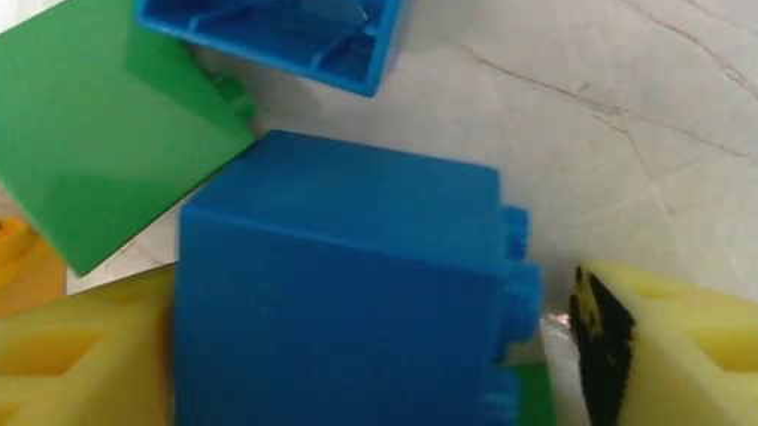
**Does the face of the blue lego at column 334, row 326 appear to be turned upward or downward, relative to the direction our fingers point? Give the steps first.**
Normal (right, down, forward): x=-0.11, y=0.43, z=-0.90
Fingers: x=0.01, y=-0.64, z=0.77
Result: upward

